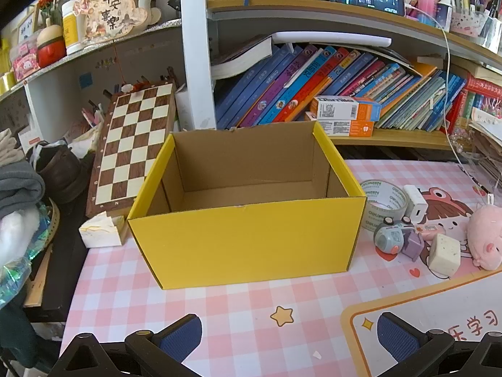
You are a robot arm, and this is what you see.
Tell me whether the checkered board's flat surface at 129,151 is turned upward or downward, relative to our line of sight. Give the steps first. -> Normal (right, down, forward): (-0.03, -0.44, -0.90)
Result: upward
